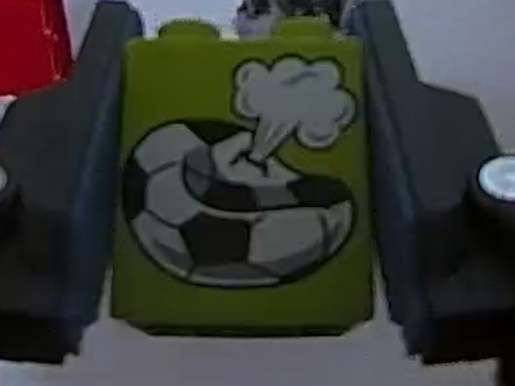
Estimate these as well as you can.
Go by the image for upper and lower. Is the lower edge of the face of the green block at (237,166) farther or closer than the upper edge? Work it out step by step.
Normal (right, down, forward): (0.01, -0.22, -0.98)
Result: closer
